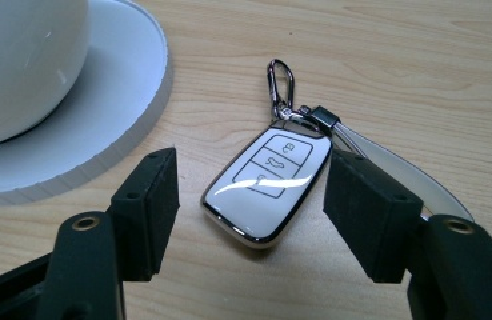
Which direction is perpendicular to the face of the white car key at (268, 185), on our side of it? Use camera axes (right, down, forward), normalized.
(-0.02, -0.47, -0.88)
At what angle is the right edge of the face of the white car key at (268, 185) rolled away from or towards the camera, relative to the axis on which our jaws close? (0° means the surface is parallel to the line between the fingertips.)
5 degrees towards the camera
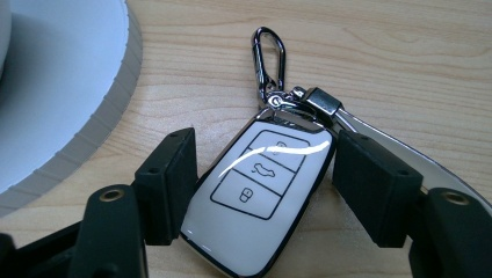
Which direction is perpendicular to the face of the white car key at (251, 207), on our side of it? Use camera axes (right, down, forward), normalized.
(-0.06, -0.36, -0.93)
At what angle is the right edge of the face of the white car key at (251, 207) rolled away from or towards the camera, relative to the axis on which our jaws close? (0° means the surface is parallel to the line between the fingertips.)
4 degrees towards the camera
